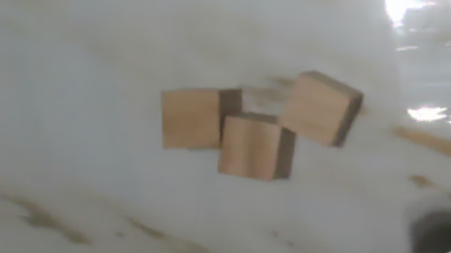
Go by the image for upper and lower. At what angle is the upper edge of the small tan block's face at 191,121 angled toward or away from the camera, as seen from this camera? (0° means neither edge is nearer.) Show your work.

Normal (right, down, forward): x=-0.40, y=0.15, z=-0.90
Result: 9° toward the camera.

